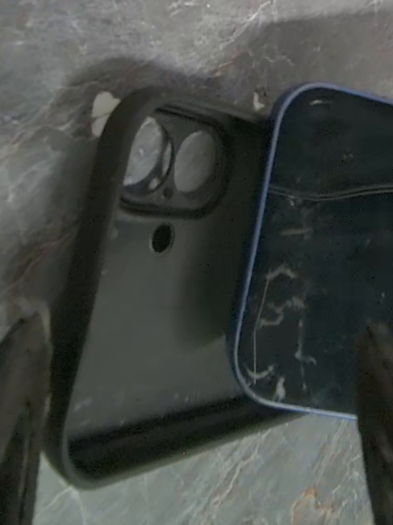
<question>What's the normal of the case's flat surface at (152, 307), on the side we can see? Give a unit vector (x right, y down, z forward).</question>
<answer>[0.69, 0.25, -0.68]</answer>
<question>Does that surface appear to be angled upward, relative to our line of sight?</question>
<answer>No</answer>
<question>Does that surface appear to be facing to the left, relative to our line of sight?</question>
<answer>No</answer>
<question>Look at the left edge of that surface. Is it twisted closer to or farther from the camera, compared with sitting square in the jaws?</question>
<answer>Closer to the camera</answer>
